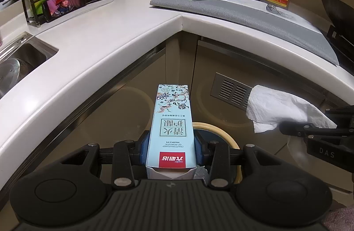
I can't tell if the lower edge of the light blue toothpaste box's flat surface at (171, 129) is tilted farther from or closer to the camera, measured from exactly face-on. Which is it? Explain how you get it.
Normal (right, down, forward): [0.03, -0.78, -0.63]
Result: Closer.
